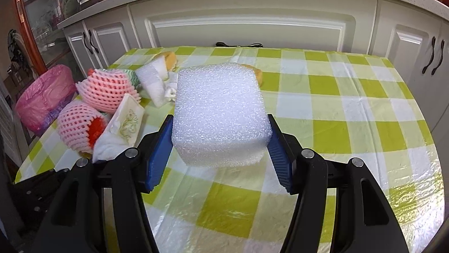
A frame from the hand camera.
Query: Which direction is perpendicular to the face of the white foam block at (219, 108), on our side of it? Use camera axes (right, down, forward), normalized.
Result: x=-0.07, y=-0.50, z=-0.87
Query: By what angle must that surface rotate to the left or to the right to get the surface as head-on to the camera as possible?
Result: turn it 7° right
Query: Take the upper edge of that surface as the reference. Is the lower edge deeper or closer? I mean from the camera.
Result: closer
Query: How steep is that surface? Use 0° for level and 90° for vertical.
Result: 10°
